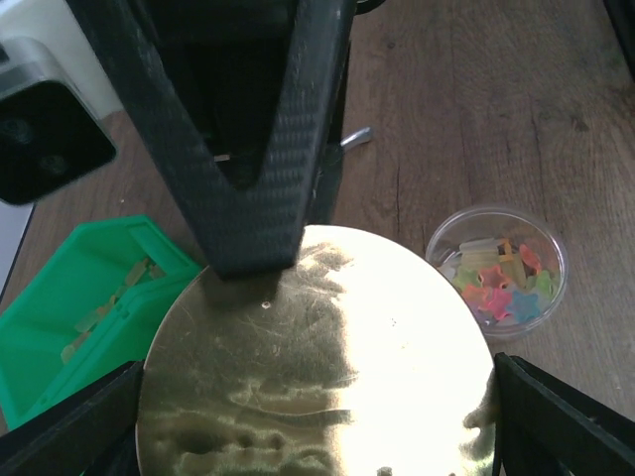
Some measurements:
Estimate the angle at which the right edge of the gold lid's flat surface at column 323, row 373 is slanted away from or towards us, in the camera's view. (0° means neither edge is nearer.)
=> Away by 2°
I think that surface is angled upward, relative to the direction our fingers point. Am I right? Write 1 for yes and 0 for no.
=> 1
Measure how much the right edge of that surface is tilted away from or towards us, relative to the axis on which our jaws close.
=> Away by 2°
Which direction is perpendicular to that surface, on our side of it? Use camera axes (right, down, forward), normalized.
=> (0.02, -0.28, -0.96)
